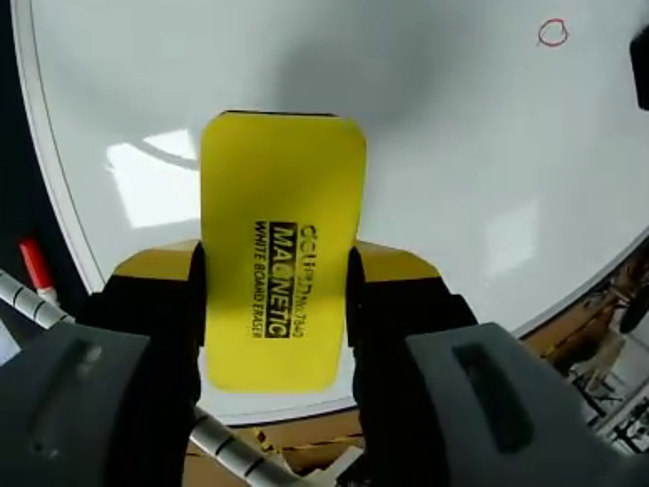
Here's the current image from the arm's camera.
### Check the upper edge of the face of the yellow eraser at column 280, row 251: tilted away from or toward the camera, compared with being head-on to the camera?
toward

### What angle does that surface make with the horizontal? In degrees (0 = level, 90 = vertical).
7°

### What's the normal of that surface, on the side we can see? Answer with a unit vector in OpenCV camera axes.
(0.14, 0.36, -0.92)

